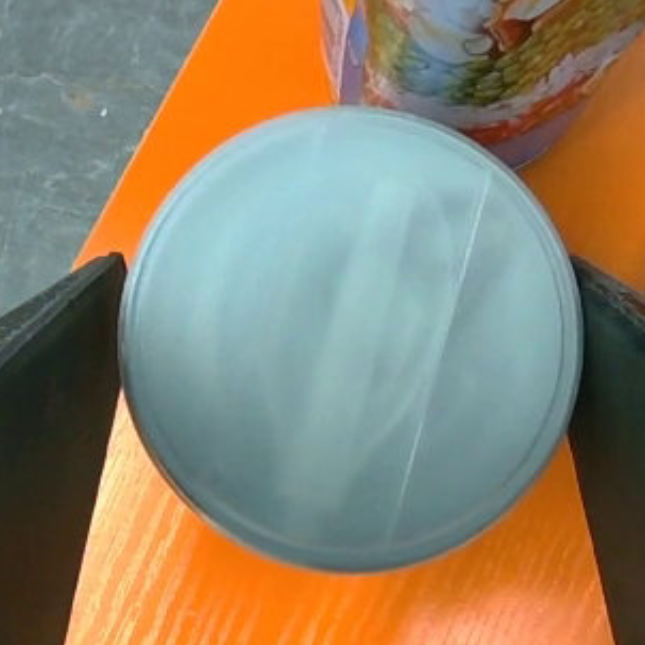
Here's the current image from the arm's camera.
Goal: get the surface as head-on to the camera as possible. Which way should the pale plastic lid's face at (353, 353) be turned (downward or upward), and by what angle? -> Turn it downward by 2°.
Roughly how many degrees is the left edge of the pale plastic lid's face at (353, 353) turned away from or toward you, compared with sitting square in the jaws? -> 0°.
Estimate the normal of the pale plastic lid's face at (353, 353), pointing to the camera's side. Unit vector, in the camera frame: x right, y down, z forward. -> [-0.02, -0.07, -1.00]
